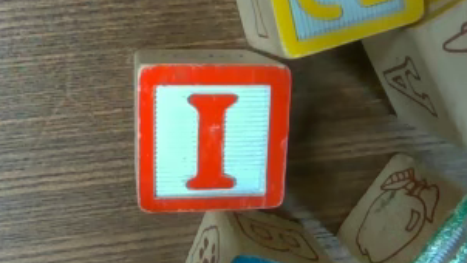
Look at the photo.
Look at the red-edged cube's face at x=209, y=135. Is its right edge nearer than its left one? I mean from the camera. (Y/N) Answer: N
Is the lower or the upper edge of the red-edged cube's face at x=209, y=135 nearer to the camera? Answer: Upper.
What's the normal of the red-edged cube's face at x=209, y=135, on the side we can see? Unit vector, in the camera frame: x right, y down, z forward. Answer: x=0.20, y=0.27, z=-0.94
